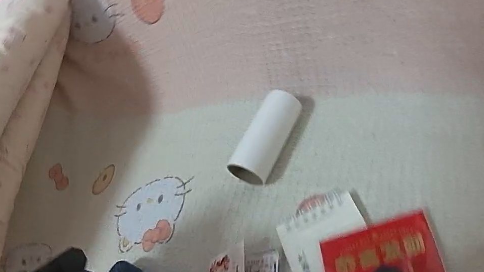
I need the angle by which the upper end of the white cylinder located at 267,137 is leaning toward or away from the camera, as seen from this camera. 26° away
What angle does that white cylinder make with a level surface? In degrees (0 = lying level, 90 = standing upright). 4°
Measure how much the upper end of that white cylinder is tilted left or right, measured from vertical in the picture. 28° right
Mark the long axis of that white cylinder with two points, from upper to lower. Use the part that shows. 290,94 and 244,181
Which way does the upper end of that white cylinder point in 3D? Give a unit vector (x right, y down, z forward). [0.44, -0.81, 0.39]
